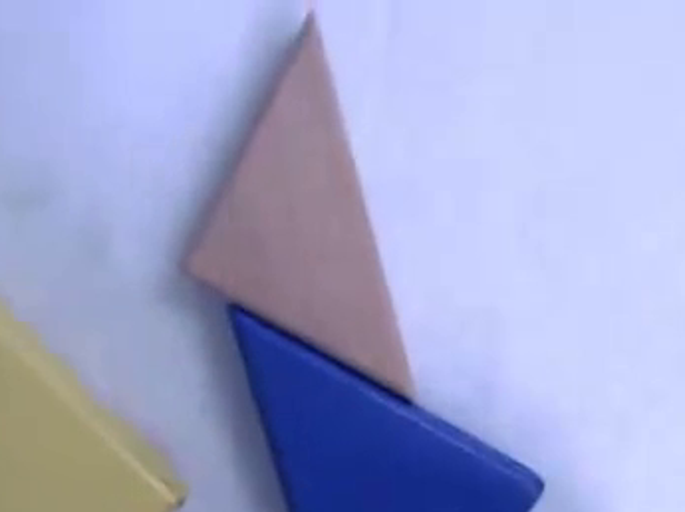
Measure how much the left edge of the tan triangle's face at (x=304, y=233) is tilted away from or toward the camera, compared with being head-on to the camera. 2 deg toward
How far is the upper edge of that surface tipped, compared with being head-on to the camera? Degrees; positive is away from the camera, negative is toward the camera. -1
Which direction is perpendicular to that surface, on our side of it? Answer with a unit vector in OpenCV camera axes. x=0.07, y=0.05, z=-1.00
